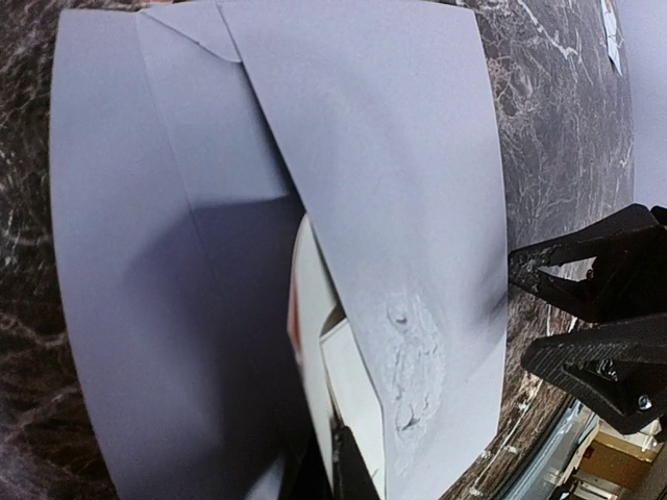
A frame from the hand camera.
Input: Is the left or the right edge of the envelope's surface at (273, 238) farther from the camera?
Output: Right
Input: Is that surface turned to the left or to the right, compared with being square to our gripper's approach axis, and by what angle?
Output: Right by 36 deg
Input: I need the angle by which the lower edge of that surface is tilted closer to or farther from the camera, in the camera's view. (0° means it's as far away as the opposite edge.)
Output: Farther by 8 deg
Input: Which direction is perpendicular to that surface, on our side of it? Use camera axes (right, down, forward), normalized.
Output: (0.59, 0.16, -0.79)
